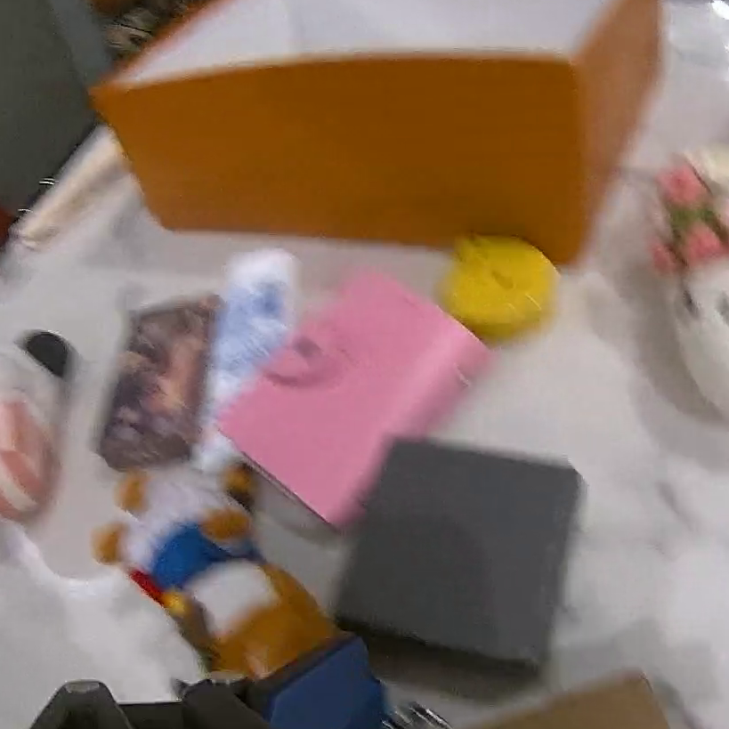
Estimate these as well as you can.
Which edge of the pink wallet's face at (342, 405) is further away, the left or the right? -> Left.
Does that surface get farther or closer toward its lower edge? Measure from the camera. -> Closer.
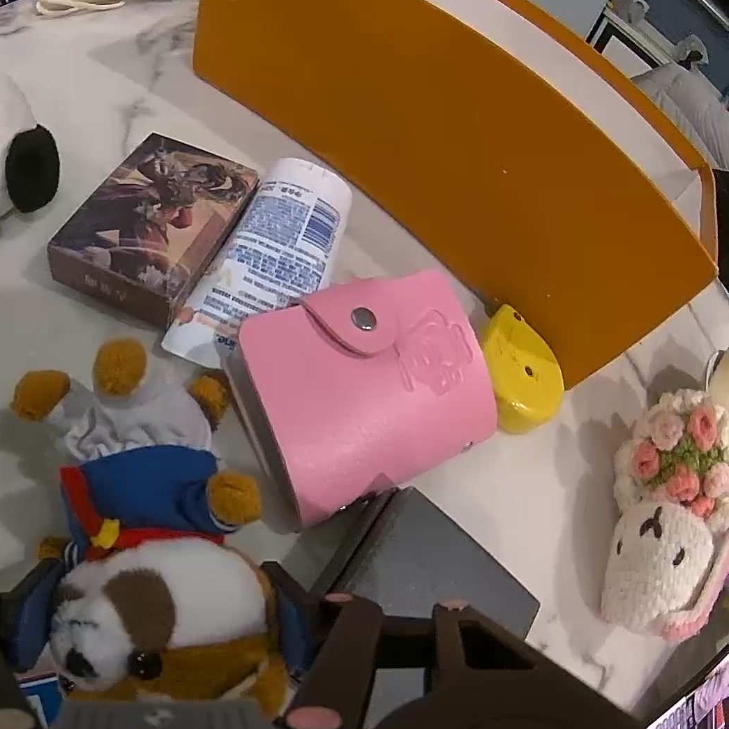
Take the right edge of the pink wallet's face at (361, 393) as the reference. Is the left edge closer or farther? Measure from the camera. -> Closer.
